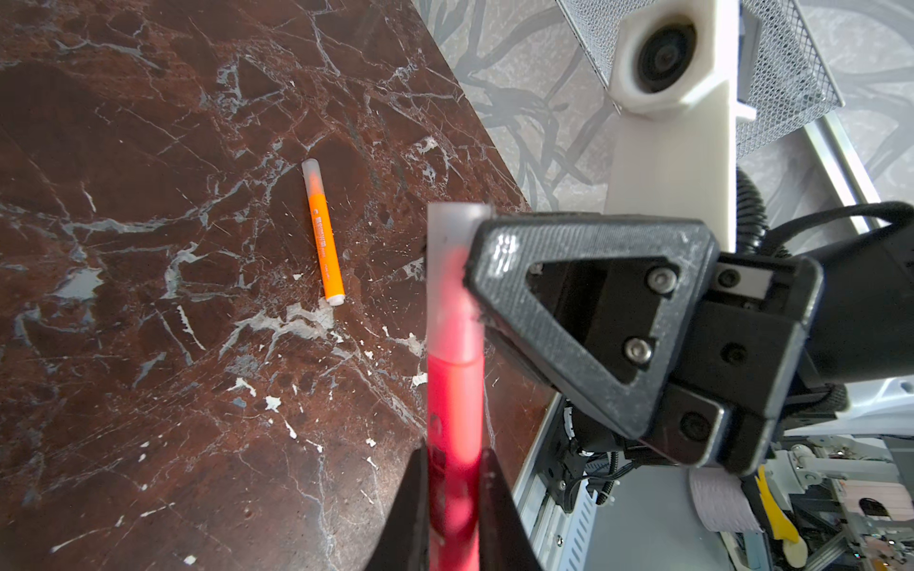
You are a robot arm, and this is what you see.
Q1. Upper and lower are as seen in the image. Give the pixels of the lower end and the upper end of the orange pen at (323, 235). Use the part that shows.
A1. (336, 305) and (309, 158)

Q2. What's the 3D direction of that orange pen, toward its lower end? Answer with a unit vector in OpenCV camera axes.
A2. [0.28, 0.93, -0.23]

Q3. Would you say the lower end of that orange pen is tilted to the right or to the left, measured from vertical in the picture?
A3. right

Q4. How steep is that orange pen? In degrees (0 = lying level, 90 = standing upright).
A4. 0°

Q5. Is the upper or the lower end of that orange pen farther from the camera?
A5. upper

